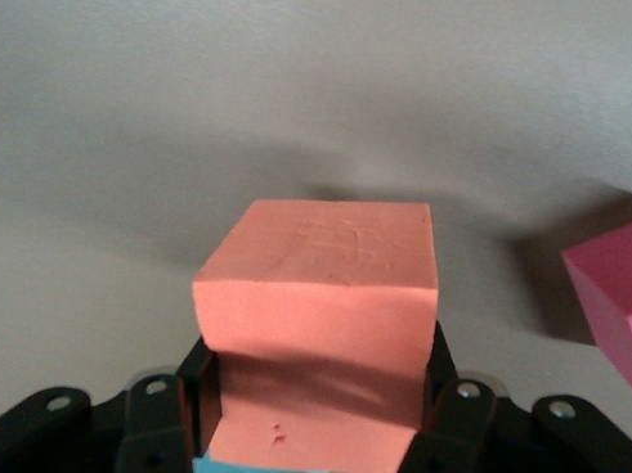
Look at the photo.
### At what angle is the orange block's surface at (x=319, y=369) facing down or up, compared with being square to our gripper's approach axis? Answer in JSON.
{"direction": "down", "degrees": 14}

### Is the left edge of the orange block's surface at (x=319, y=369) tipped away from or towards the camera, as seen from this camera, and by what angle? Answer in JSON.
{"direction": "away", "degrees": 11}

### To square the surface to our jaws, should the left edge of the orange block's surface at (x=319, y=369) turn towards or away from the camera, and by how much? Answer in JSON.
{"turn": "towards", "degrees": 5}

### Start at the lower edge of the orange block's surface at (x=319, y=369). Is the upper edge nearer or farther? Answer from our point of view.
nearer

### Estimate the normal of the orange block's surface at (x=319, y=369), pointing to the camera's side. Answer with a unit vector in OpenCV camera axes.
x=-0.15, y=0.44, z=-0.88

